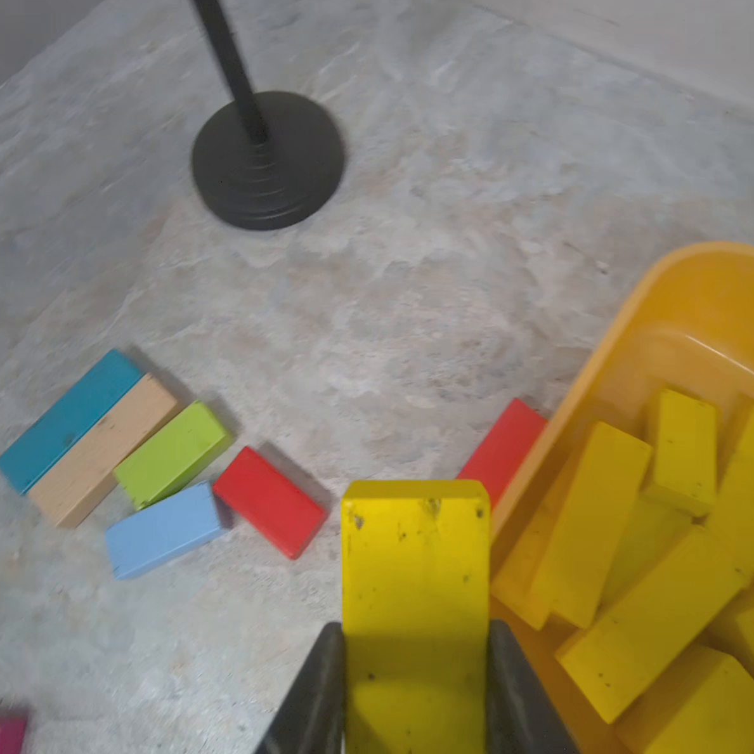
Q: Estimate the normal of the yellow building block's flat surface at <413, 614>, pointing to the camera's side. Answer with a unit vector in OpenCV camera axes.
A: [-0.09, 0.01, -1.00]
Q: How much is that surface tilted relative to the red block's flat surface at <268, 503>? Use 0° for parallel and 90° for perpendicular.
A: 23°
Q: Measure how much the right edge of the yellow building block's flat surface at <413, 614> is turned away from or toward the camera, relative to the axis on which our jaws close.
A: 0°
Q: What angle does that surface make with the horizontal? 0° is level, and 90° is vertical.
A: 23°
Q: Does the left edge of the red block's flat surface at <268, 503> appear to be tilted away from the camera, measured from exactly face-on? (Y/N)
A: Y
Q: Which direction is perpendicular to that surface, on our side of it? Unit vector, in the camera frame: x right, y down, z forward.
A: [-0.14, -0.38, -0.92]
